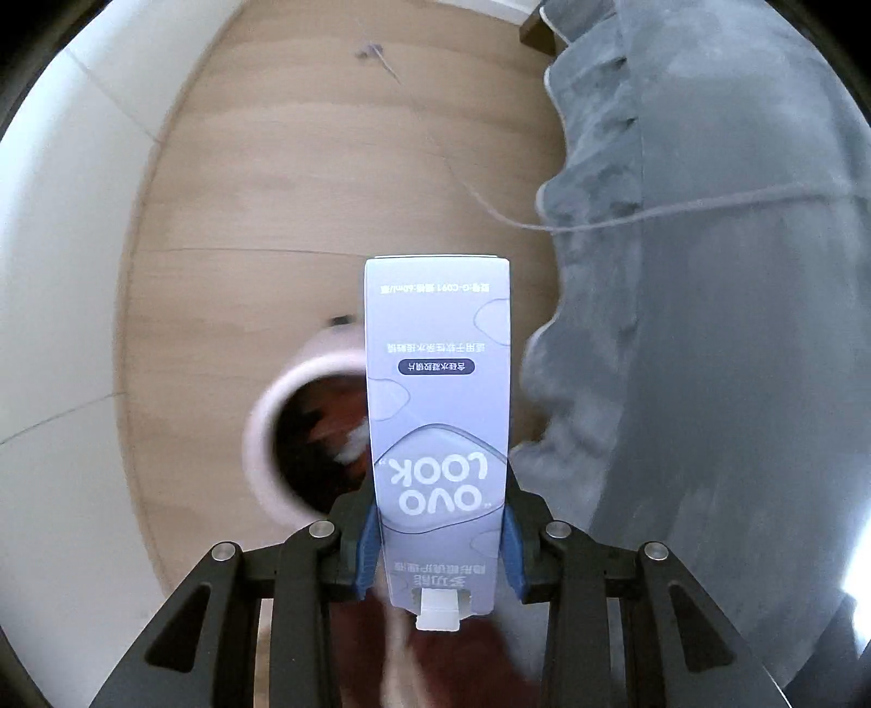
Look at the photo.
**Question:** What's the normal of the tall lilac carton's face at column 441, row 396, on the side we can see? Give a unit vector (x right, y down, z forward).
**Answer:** (-0.07, 0.02, -1.00)

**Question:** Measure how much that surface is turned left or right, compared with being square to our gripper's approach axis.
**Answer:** 5° left

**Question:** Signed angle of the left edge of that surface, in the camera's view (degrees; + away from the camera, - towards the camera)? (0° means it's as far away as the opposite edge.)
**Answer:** 3

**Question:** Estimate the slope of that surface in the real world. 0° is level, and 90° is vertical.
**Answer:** 18°

